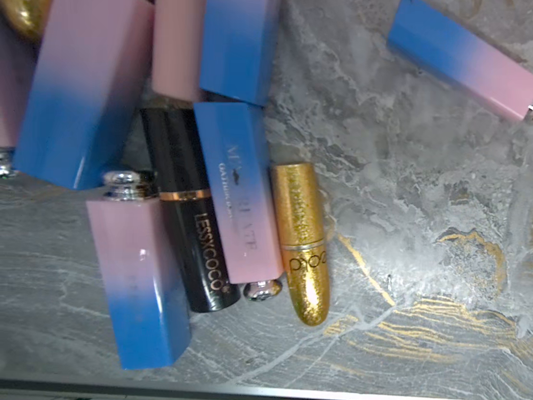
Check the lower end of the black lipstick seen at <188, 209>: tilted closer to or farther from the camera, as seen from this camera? farther from the camera
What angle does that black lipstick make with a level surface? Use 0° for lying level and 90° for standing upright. 2°
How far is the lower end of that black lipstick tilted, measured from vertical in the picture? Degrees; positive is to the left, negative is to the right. -14
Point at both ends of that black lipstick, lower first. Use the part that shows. <214, 311> and <160, 95>
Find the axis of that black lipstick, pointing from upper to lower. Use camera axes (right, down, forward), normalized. [0.15, 0.98, 0.14]
